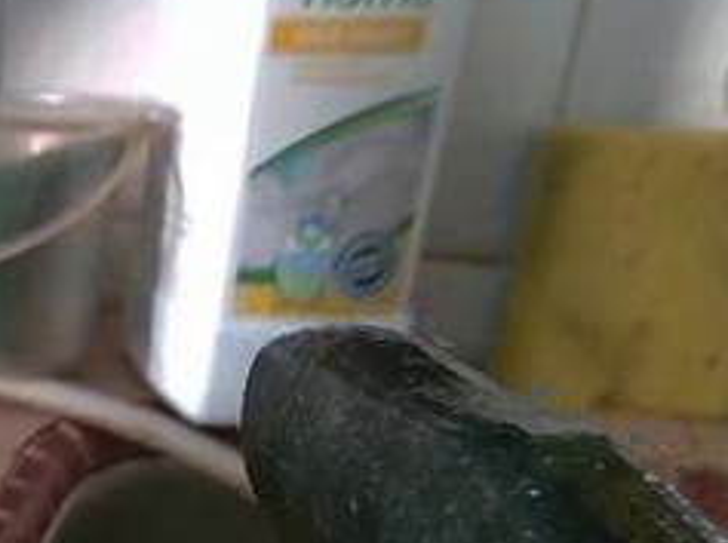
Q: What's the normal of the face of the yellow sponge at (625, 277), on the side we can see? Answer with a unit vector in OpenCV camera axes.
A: (0.04, 0.25, -0.97)
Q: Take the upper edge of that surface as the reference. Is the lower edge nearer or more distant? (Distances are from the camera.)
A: more distant
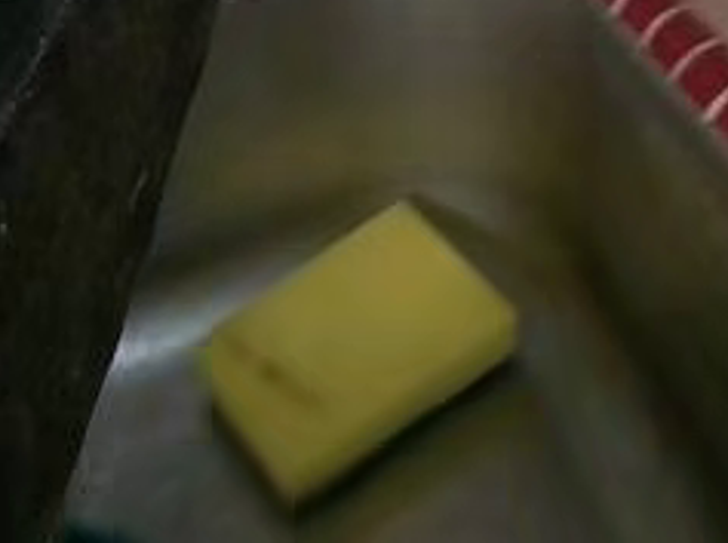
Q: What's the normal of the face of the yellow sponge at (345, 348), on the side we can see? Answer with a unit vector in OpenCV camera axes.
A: (-0.12, -0.55, -0.82)
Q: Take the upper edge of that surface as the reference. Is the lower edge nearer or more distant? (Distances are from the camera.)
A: nearer
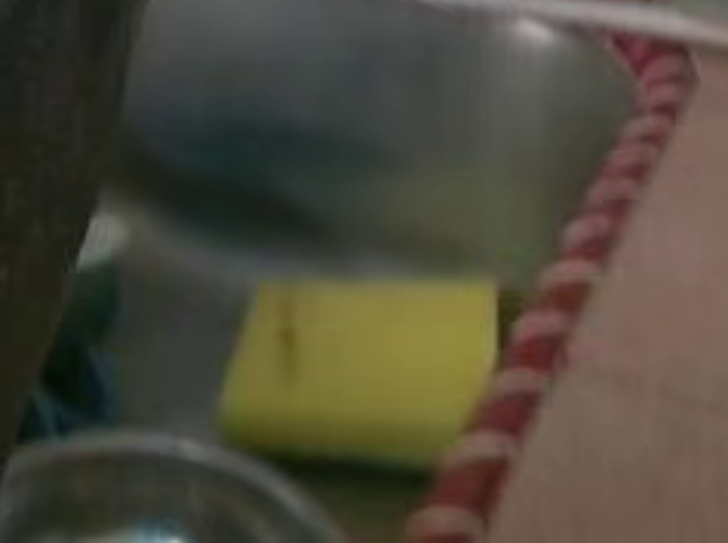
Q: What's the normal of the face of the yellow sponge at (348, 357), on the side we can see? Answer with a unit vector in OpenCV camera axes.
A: (-0.12, -0.73, -0.68)
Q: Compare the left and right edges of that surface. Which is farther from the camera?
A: the left edge
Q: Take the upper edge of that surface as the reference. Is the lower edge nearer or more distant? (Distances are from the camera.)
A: nearer
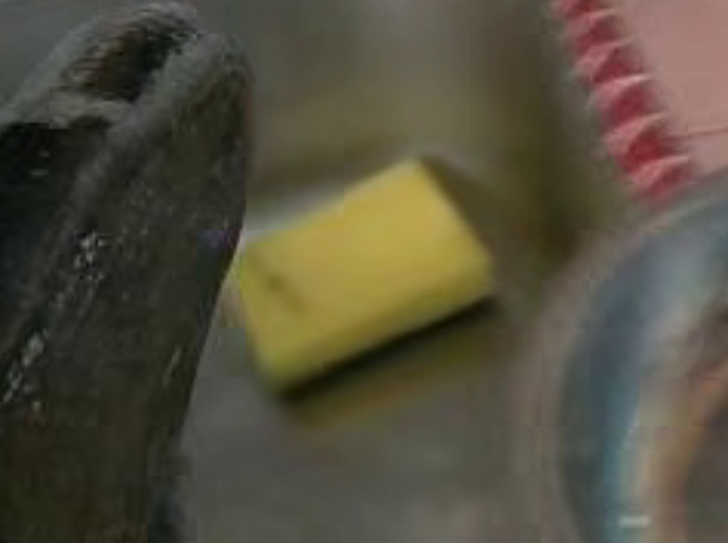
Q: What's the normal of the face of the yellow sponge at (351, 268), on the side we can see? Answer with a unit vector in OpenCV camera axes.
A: (-0.22, -0.56, -0.80)
